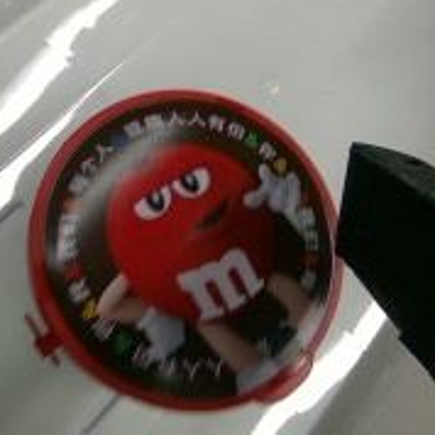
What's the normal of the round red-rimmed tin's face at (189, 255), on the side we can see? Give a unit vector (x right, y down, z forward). (0.29, -0.16, -0.94)
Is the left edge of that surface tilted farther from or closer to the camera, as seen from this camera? Closer
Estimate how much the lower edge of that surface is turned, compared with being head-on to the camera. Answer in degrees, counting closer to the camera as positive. 6
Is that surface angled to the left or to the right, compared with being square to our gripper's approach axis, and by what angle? 8° right
